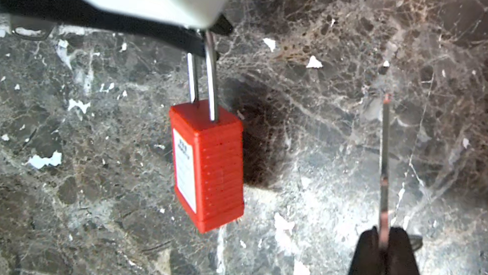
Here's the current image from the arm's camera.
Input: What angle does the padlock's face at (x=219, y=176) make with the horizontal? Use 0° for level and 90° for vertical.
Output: 59°.
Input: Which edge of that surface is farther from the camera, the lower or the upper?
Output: Lower.
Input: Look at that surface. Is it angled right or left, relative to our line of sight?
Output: Right.
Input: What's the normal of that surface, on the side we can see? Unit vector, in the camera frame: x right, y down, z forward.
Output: (0.36, 0.36, -0.86)
